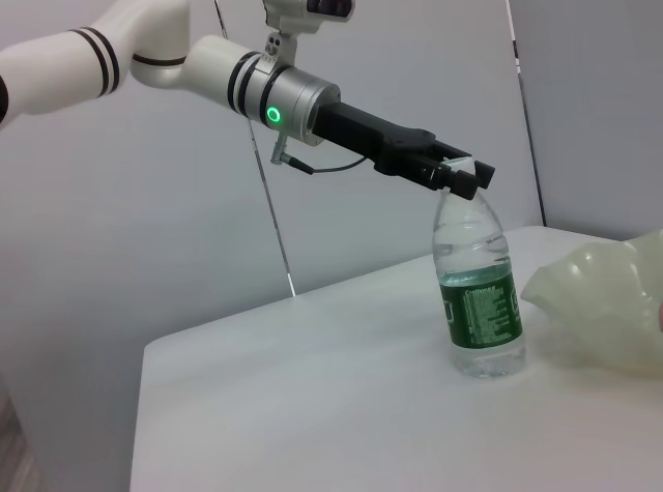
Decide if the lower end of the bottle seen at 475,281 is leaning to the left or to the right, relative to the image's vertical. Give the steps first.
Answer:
Ends: lower 494,377; upper 457,188
Result: right
